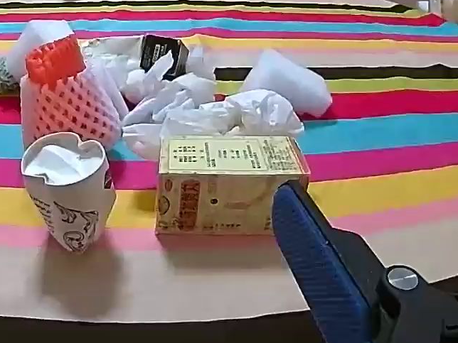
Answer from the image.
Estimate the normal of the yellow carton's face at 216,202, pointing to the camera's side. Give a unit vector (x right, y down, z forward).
(0.11, 0.54, -0.83)

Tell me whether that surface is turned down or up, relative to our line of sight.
Down.

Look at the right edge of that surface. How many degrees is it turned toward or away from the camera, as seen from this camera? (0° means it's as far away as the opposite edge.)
Away from the camera by 6 deg.

